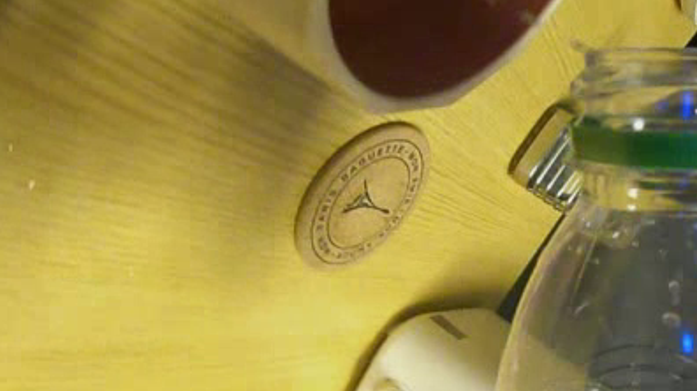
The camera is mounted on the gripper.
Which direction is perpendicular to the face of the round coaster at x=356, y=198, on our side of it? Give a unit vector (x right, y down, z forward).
(0.67, 0.49, -0.56)
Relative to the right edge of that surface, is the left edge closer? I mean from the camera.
Yes.
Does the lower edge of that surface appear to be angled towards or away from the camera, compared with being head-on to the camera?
Away from the camera.
